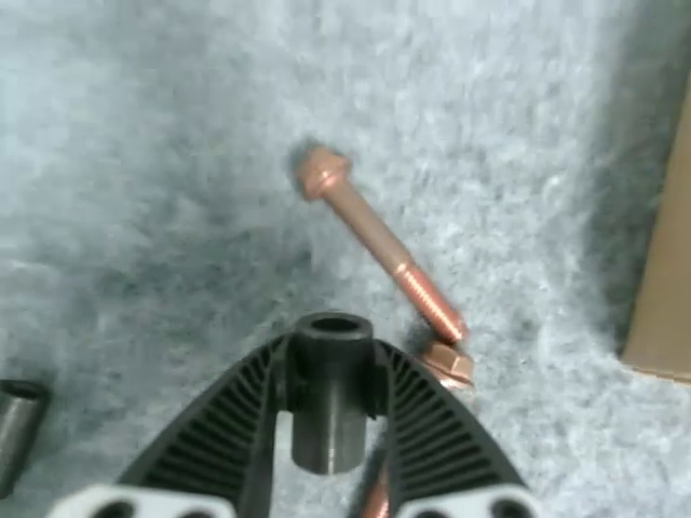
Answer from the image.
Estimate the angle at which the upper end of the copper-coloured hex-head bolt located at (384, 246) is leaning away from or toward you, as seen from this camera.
1 deg away from me.
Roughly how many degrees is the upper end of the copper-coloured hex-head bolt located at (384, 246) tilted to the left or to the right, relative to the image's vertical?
40 deg to the left.
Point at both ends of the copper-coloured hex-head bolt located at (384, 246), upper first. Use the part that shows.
(306, 153) and (461, 340)
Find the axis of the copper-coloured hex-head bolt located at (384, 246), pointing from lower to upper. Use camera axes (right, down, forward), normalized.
x=-0.64, y=-0.77, z=0.05
